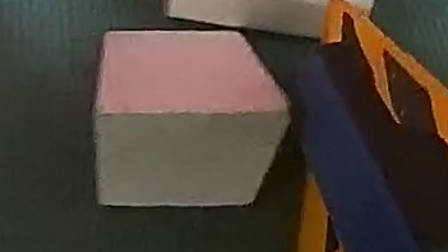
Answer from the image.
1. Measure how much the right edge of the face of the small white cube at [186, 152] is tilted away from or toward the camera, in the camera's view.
3° away.
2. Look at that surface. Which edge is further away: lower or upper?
Lower.
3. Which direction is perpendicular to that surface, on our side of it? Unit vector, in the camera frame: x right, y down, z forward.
x=0.06, y=0.83, z=-0.55
